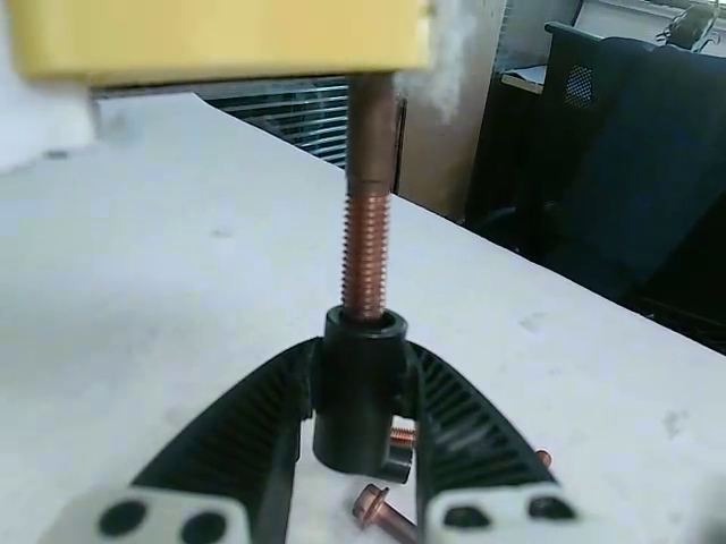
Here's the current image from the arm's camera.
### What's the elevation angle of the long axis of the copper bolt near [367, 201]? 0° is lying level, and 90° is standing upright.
74°

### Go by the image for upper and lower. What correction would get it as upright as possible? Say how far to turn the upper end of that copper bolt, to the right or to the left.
turn it right by 9°

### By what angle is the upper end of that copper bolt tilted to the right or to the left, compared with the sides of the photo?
right by 3°

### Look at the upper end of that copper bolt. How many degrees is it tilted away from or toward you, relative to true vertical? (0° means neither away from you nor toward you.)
away by 14°

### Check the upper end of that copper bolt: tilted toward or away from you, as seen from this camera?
toward

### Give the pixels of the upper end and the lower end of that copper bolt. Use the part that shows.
[374, 73] and [362, 321]

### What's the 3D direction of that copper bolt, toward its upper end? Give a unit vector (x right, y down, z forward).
[0.05, -0.96, -0.29]

